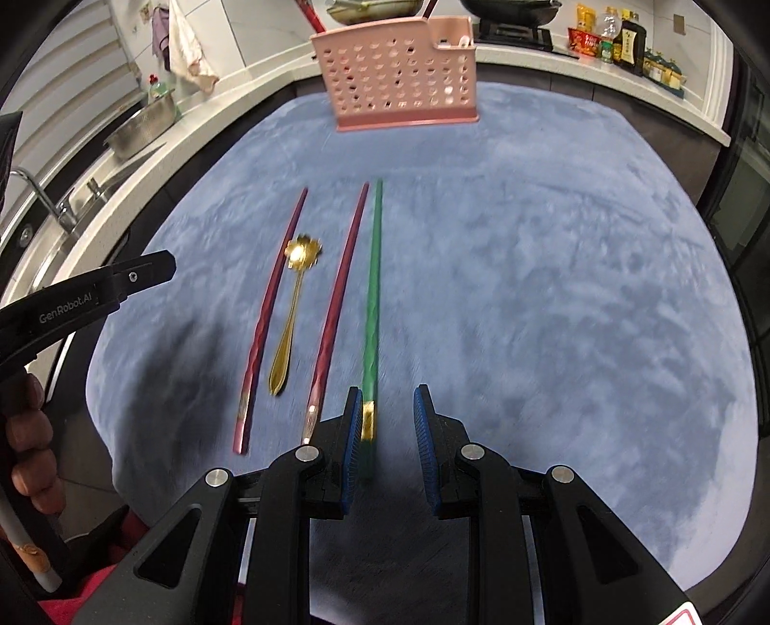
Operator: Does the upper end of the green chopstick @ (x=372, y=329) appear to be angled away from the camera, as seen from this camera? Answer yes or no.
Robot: yes
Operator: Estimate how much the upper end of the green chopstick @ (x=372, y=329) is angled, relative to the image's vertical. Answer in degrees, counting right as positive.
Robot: 2
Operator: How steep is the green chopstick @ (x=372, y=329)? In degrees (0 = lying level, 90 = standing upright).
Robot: 1 degree
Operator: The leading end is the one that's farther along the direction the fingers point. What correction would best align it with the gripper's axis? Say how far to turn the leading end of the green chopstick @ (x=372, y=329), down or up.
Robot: turn it down by 45 degrees
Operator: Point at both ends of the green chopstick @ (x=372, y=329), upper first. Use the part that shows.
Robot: (x=380, y=179) and (x=367, y=480)
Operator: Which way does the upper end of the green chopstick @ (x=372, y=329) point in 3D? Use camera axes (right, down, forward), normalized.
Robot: x=0.02, y=-0.85, z=0.53
